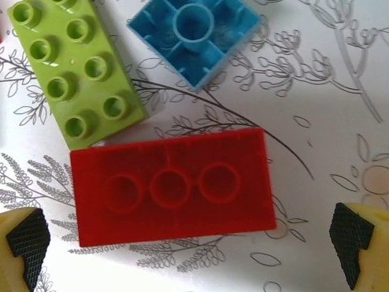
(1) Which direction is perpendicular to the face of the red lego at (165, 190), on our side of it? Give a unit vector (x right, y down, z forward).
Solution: [-0.06, 0.07, -1.00]
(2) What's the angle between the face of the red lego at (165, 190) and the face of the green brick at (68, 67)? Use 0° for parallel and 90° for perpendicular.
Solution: 2 degrees
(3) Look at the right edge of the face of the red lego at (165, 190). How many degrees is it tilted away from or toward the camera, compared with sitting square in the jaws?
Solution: Toward by 5 degrees
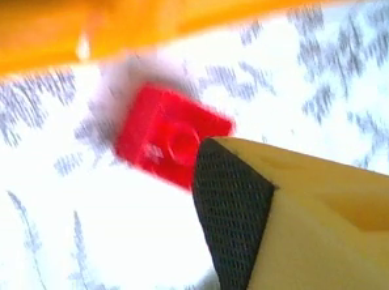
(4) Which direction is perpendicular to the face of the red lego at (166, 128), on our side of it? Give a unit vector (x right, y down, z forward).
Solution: [0.53, 0.20, -0.82]
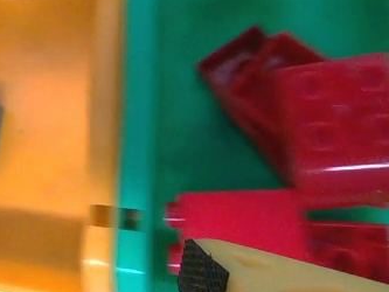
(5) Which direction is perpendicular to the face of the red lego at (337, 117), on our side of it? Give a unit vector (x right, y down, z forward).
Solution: [-0.08, 0.00, -1.00]
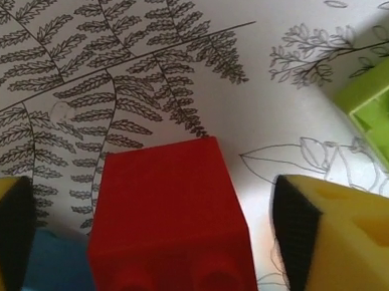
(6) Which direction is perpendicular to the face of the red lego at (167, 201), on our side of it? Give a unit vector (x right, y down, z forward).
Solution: [-0.11, -0.87, -0.48]
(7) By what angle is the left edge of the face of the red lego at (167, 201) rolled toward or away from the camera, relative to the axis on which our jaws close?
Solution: Away by 8 degrees
